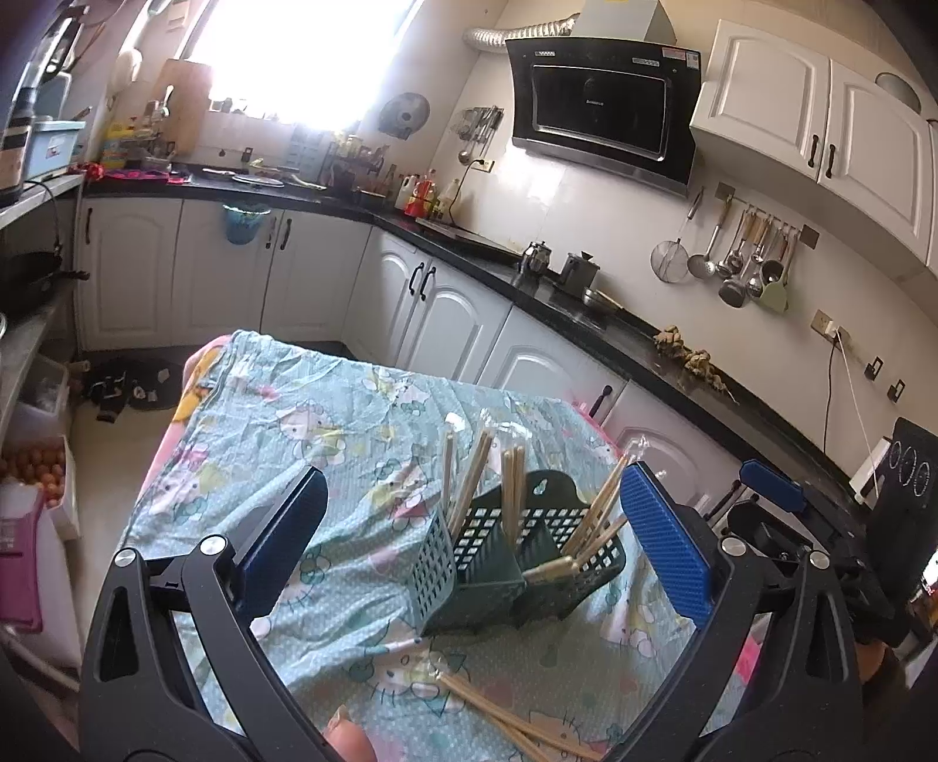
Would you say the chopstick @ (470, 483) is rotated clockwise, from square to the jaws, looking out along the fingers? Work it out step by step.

Ends: lower (451, 538); upper (488, 429)
Axis, upper to lower (right, down, forward): x=-0.24, y=0.88, z=0.41
Fingers: x=-0.01, y=-0.28, z=0.96
Result: yes

